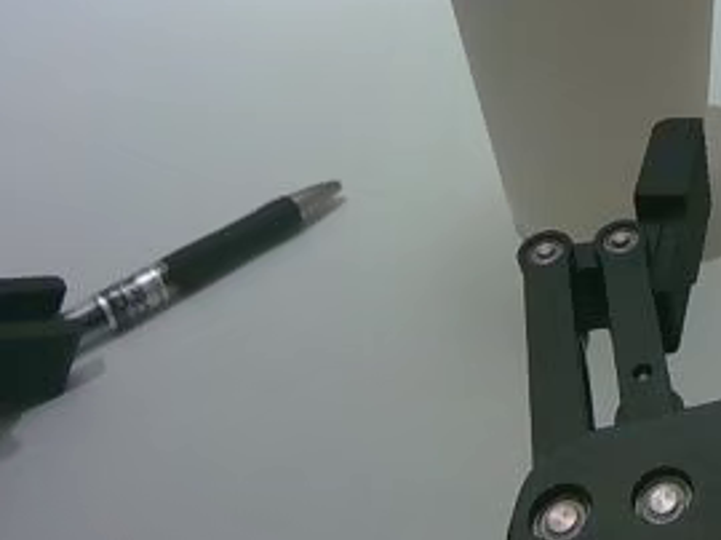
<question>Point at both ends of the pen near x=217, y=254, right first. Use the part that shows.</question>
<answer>x=341, y=187 and x=74, y=331</answer>
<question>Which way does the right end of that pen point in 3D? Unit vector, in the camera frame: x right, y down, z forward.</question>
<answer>[0.77, -0.48, 0.43]</answer>
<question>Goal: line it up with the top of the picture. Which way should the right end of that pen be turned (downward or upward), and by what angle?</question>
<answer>turn it 29° down</answer>
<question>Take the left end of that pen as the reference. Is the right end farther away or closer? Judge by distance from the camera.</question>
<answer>farther away</answer>
